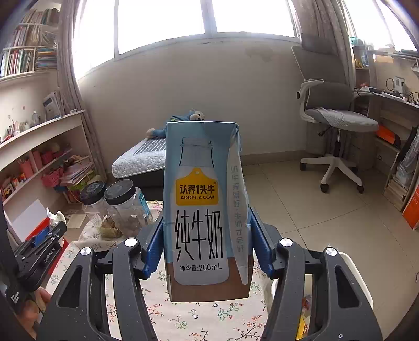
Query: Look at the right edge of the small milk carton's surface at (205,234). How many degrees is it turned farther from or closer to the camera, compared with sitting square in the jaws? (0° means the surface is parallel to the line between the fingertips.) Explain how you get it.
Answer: Normal (right, down, forward): (0.10, -0.32, -0.94)
Line between the fingertips: (1.00, 0.00, 0.00)
Result: Farther from the camera by 5 degrees
